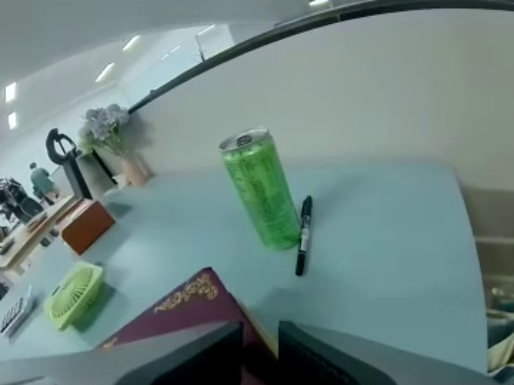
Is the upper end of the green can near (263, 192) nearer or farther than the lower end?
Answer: nearer
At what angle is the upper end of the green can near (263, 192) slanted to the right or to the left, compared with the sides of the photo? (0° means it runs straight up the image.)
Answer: to the left by 20°
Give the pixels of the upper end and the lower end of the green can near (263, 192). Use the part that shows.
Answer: (241, 132) and (284, 251)
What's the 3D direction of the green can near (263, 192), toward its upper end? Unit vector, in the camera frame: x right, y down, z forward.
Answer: x=-0.32, y=-0.82, z=-0.48
